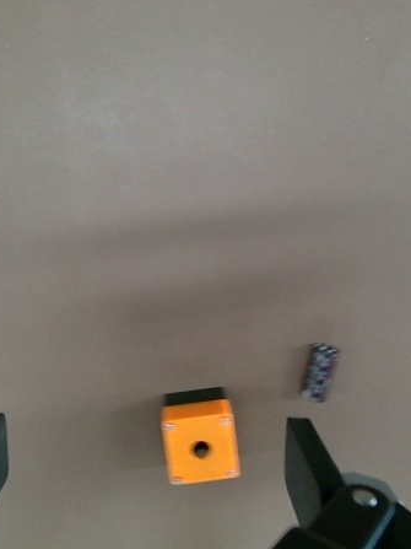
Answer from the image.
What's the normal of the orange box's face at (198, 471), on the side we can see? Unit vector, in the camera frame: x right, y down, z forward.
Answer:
[0.06, 0.22, -0.97]
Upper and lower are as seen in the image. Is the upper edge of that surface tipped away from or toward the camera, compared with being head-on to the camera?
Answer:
Toward
